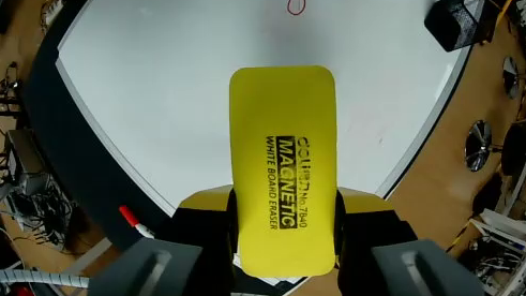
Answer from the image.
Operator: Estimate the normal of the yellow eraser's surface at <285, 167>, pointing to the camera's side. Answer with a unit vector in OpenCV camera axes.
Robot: (-0.10, 0.11, -0.99)
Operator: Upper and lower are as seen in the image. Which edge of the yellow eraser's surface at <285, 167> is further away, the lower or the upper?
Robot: the lower edge
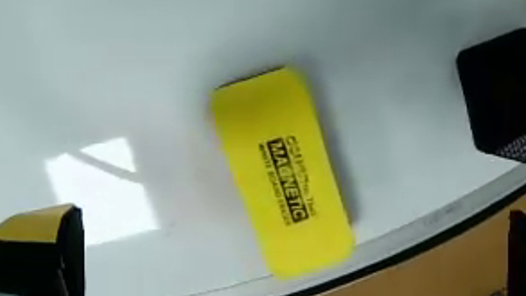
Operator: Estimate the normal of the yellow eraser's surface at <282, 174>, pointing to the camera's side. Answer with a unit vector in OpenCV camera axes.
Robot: (0.06, 0.18, -0.98)
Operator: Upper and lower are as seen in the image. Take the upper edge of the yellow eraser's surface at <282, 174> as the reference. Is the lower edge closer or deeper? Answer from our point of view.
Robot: deeper
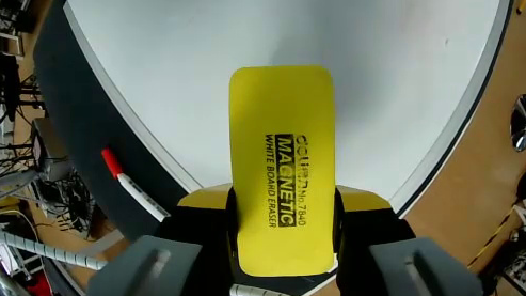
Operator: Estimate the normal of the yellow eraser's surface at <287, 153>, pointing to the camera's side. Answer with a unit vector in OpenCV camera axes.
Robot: (-0.03, 0.03, -1.00)
